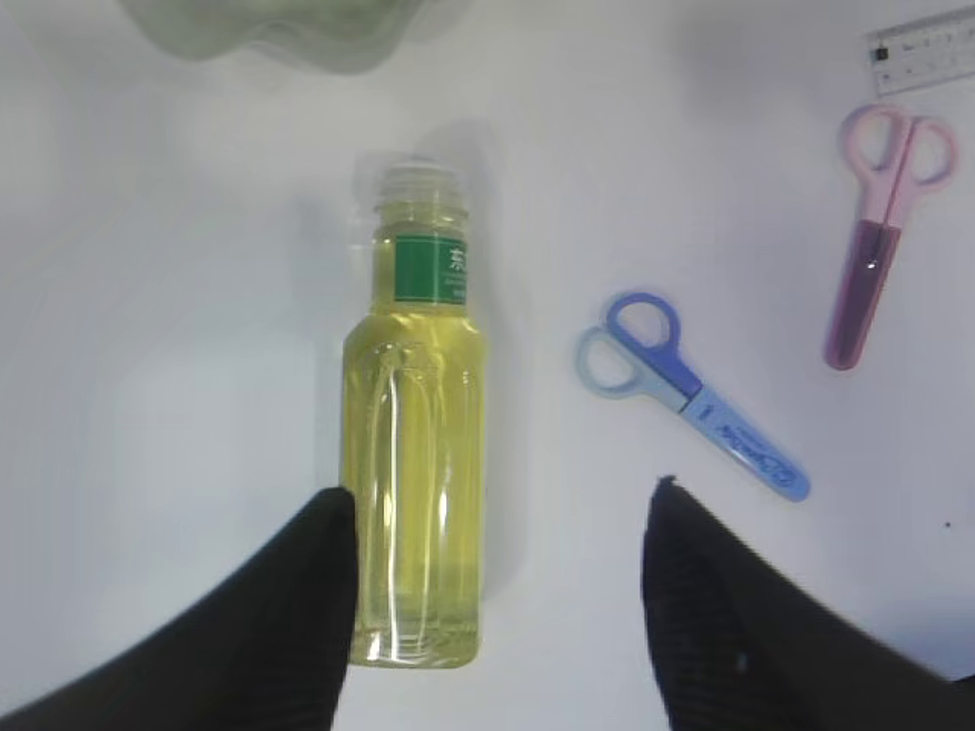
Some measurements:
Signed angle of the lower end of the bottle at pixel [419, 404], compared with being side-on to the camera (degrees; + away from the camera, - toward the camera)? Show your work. Ends: lower [417, 669]; upper [420, 156]
Axis, upper to lower (right, down, forward): x=0.00, y=1.00, z=0.00
Result: 3
